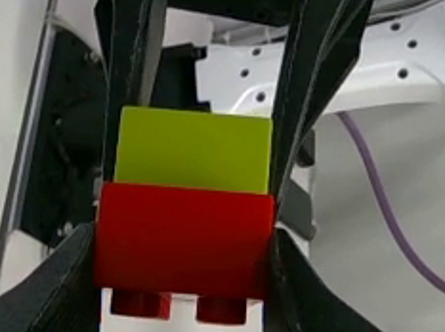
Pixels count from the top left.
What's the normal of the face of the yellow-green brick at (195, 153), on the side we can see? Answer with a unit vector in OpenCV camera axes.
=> [0.03, -0.15, -0.99]
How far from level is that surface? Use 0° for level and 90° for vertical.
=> 61°.
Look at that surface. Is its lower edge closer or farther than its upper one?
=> Closer.
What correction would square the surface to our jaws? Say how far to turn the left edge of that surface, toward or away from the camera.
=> Turn it away from the camera by 2°.
